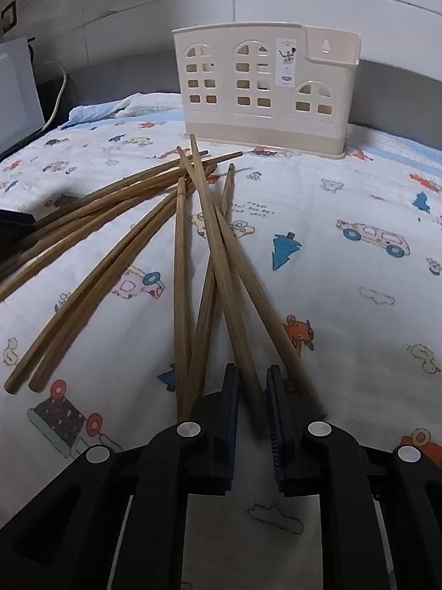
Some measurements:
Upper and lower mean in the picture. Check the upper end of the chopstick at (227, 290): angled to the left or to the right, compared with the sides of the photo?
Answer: Left.
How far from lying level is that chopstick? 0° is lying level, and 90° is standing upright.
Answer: 2°.
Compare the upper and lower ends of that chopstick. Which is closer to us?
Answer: Lower.
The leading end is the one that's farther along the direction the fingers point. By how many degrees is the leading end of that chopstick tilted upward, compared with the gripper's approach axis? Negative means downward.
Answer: 38
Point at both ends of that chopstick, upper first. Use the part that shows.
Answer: (192, 144) and (265, 437)
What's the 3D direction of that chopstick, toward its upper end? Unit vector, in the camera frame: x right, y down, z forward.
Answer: (-0.18, -0.77, 0.62)
